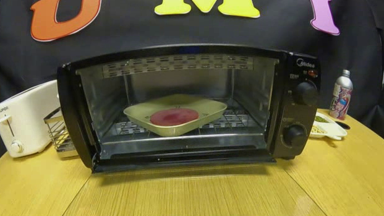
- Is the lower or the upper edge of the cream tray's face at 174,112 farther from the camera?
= the upper edge
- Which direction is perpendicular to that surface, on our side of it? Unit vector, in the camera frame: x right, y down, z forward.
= x=-0.03, y=-0.91, z=-0.41
